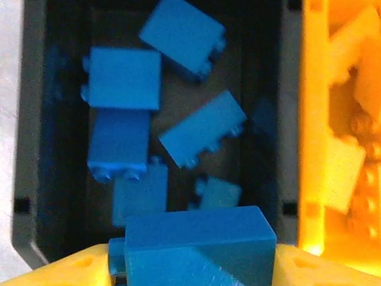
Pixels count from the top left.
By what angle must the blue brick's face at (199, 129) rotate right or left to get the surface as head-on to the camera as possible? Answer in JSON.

{"turn": "left", "degrees": 5}

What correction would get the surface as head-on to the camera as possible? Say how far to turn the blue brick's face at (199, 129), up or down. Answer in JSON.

{"turn": "down", "degrees": 3}

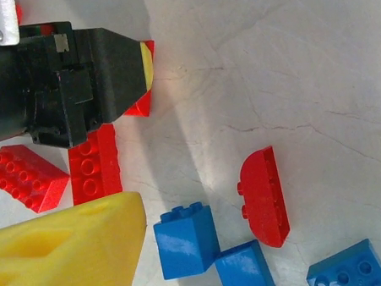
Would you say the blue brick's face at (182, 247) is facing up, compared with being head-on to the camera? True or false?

False.

